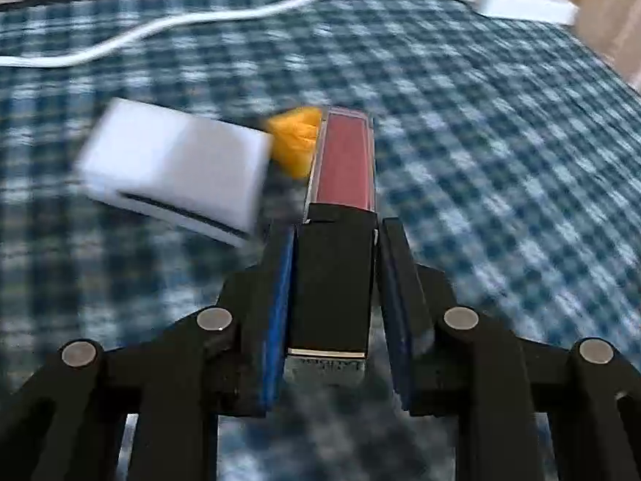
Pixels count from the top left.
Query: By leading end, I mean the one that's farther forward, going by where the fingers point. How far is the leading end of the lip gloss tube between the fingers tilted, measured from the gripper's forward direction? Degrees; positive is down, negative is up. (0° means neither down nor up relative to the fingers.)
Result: -26
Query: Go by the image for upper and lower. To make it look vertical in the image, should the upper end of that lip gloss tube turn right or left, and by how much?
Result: turn it left by 5°
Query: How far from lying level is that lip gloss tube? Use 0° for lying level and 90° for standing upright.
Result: 2°
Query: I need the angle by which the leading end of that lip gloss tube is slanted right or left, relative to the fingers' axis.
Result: right by 5°
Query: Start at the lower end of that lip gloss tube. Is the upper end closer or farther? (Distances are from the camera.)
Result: farther
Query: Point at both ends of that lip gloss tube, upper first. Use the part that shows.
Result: (x=348, y=109) and (x=324, y=383)
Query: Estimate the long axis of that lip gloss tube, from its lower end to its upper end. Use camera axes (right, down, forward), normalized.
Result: [0.10, -0.84, 0.54]
